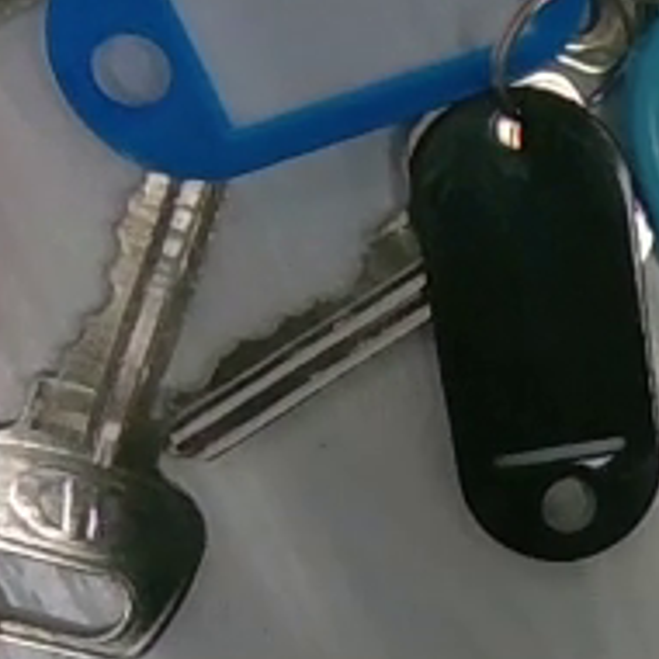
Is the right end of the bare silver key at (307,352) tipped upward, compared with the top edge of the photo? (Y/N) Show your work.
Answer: Ends: right (440,261); left (168,449)
Result: Y
